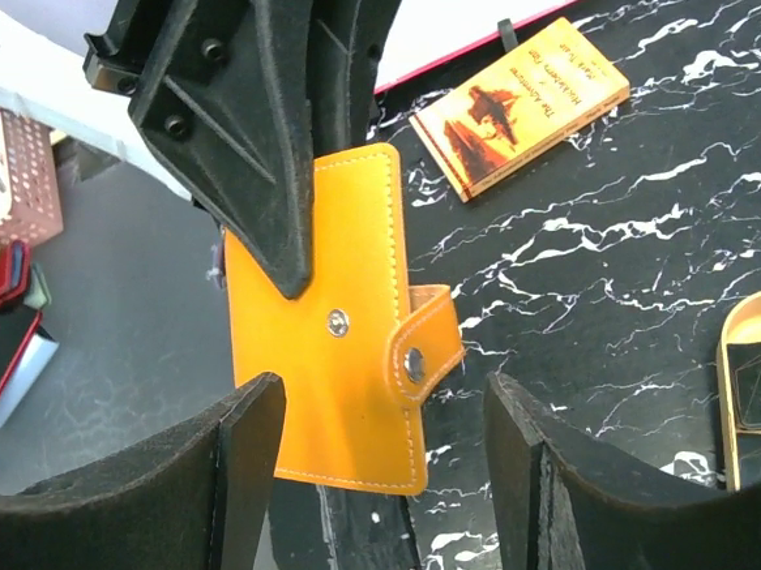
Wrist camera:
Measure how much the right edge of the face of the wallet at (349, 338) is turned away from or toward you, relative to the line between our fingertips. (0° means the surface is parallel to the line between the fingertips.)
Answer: Toward by 36 degrees.
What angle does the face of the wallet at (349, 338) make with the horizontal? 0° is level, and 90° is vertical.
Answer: 27 degrees.
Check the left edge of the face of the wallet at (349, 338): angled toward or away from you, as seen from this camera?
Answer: Away.
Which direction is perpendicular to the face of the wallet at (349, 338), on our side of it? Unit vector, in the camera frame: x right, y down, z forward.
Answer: [-0.62, 0.01, -0.79]
